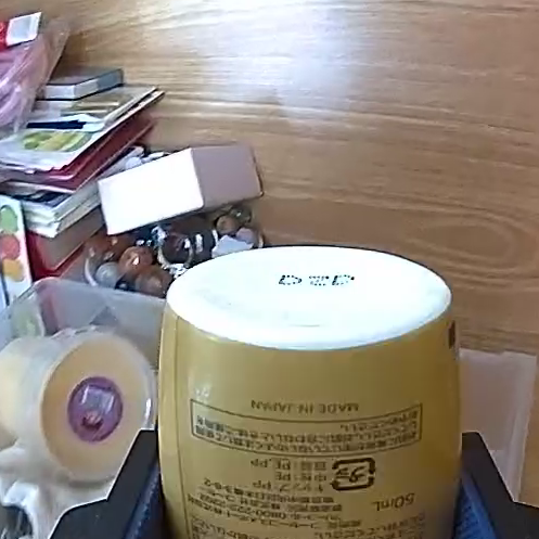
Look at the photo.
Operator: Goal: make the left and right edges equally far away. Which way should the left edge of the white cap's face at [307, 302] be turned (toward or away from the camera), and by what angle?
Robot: turn it 2 degrees away from the camera
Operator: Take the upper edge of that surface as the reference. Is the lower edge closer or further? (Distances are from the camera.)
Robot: closer
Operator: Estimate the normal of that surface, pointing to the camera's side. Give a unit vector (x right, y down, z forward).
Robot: [-0.01, -0.94, -0.33]
